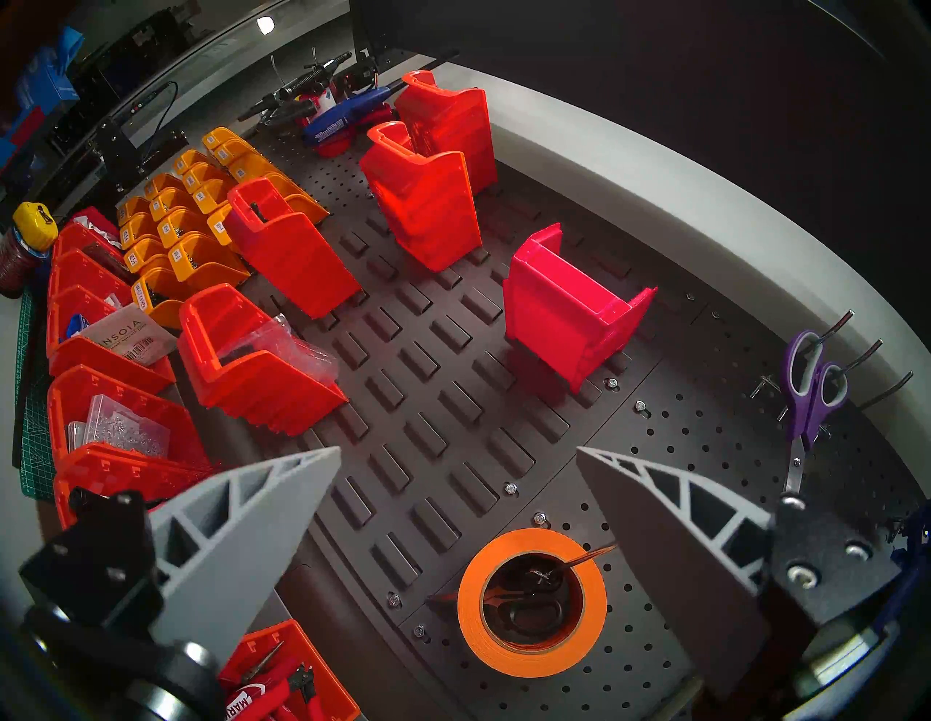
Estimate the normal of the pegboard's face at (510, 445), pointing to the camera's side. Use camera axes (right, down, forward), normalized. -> x=-0.14, y=-0.41, z=-0.90
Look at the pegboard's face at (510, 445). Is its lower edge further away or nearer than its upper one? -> Nearer
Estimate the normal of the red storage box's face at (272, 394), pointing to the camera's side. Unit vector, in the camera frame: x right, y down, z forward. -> x=0.58, y=0.73, z=-0.36
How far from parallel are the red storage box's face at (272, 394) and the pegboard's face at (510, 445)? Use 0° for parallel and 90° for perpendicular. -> 87°
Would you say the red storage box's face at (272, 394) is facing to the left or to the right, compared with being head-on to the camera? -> To the right
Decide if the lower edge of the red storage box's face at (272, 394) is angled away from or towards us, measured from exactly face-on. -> Away from us
